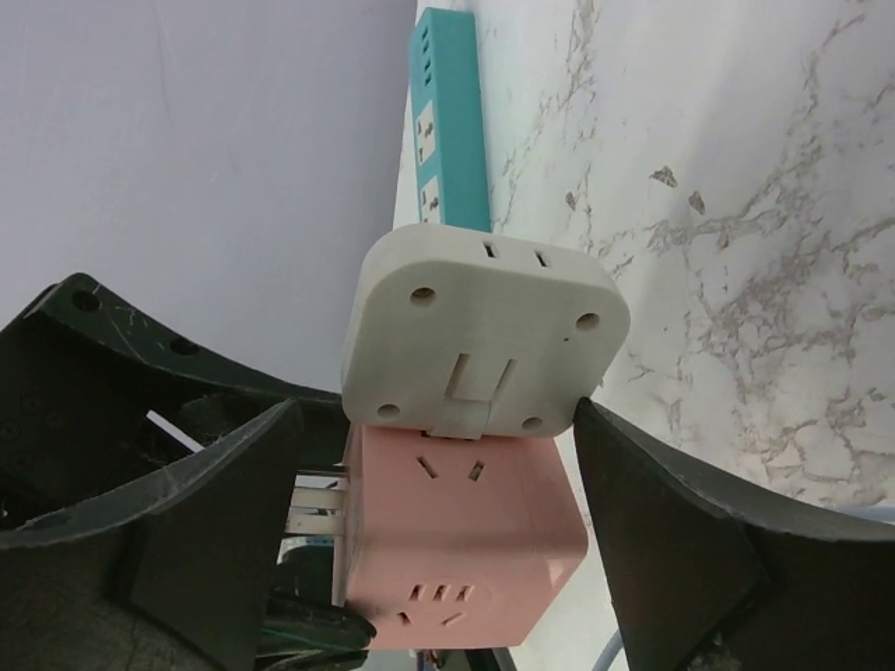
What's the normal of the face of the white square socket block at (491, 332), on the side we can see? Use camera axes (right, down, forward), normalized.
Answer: x=0.09, y=0.66, z=-0.75
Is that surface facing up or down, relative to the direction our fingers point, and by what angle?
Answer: up by 8 degrees
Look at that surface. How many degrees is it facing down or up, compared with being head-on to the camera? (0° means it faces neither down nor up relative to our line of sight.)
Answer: down by 41 degrees
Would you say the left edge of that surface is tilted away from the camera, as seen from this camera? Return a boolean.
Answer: false
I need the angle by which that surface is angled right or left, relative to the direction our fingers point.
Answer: right by 4 degrees
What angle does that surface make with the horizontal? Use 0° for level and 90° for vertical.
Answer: 77 degrees
